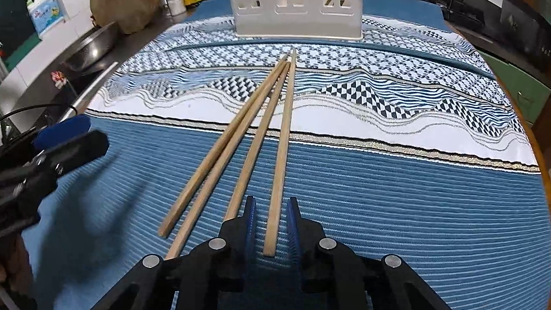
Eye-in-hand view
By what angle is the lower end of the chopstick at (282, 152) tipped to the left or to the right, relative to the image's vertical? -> To the left by 7 degrees
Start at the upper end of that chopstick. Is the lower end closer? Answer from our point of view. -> Yes
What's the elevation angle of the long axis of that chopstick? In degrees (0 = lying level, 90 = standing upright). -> 1 degree
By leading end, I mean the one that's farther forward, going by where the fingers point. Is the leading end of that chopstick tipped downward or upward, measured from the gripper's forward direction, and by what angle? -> Upward by 38 degrees
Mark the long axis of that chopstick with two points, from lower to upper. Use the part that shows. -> (268, 256) and (294, 48)
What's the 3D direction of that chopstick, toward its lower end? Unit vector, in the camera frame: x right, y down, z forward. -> x=-0.12, y=0.81, z=-0.58
